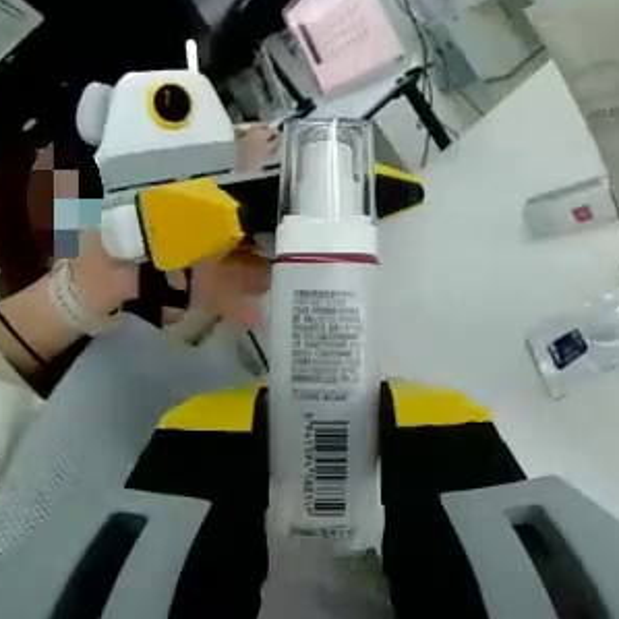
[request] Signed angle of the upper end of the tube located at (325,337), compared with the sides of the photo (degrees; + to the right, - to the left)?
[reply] 1
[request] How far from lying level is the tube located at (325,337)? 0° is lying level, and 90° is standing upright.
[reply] 42 degrees
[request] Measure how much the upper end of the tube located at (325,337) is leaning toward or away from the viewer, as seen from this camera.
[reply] 0 degrees
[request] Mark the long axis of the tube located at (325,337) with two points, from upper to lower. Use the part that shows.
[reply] (328,120) and (323,549)
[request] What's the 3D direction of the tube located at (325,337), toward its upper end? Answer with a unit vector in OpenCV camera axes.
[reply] [0.02, -1.00, 0.06]
